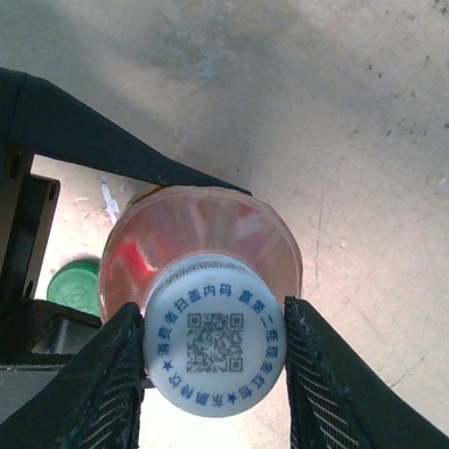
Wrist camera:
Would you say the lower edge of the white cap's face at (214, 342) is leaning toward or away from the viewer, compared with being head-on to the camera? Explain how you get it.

Normal (right, down, forward): x=0.08, y=0.12, z=-0.99
Result: away

